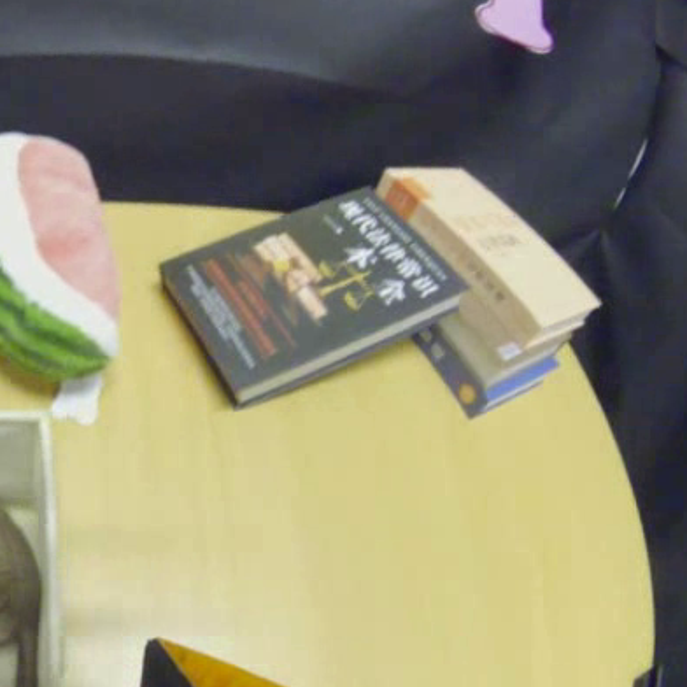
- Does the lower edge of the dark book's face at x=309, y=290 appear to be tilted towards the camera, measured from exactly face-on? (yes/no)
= yes
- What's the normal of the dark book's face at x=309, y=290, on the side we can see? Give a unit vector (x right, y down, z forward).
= x=0.15, y=-0.52, z=-0.84
